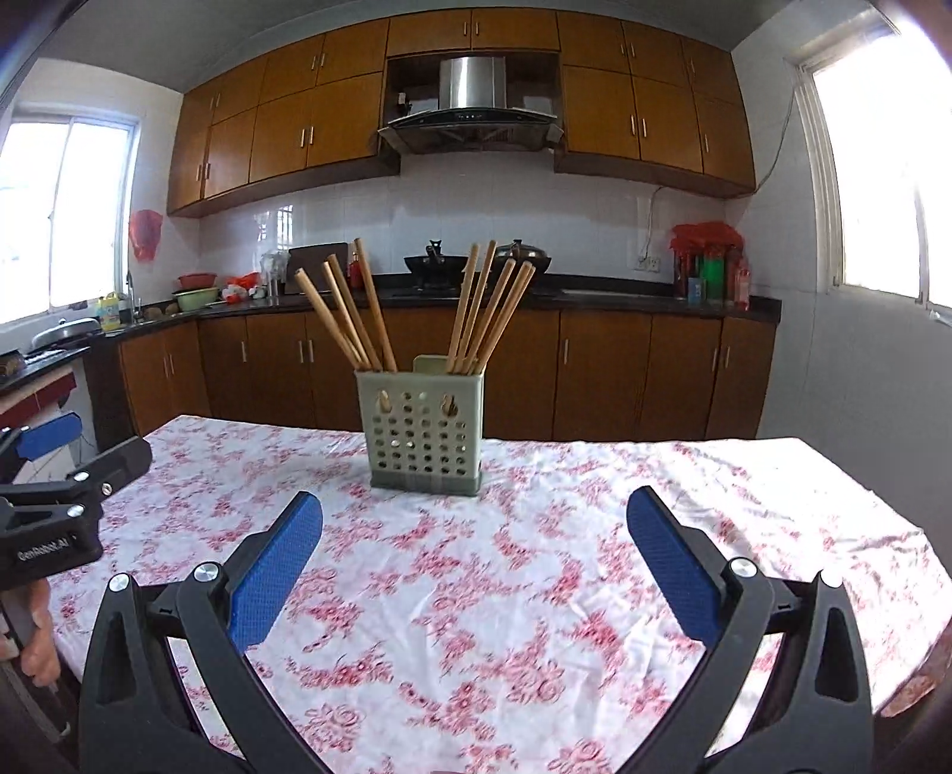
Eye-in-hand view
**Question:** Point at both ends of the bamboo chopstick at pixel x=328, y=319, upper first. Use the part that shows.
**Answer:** x=297, y=269 and x=360, y=369

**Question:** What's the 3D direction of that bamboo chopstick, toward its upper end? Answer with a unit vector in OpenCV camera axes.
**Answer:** (-0.40, -0.76, -0.52)

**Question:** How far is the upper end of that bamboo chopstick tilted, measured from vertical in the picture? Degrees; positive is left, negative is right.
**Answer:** 32

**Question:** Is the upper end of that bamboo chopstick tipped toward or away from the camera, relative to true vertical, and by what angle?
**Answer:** Toward by 6°.

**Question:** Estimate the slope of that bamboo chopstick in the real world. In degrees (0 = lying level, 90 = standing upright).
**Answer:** 61°.

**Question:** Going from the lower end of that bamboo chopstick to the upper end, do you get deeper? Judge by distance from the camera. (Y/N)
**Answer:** N

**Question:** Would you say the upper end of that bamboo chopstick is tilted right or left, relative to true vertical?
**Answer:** Left.

